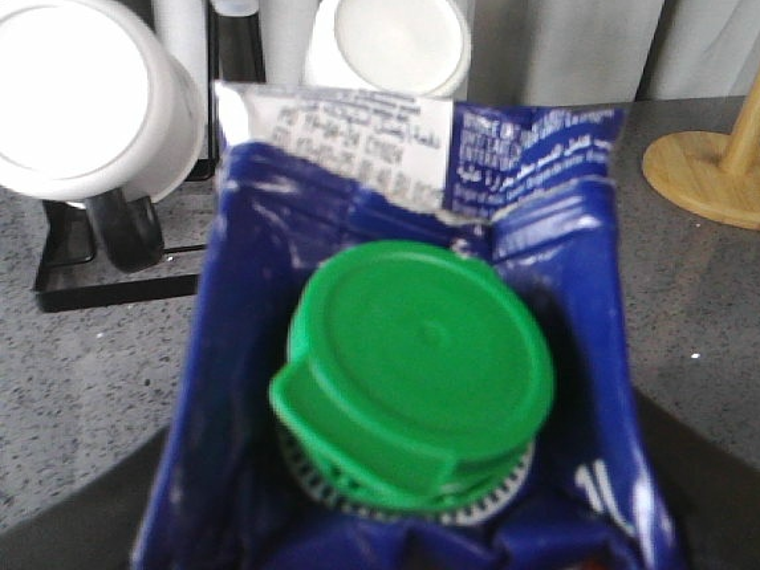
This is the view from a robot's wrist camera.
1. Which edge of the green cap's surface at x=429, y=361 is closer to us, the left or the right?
Left.
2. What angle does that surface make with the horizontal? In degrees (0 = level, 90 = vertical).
15 degrees.
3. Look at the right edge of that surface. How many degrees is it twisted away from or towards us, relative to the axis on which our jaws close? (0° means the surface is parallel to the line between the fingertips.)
Away by 10 degrees.
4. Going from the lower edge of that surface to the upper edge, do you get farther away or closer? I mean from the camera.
Farther away.
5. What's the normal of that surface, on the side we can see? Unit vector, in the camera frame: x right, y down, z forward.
x=0.17, y=-0.57, z=-0.81
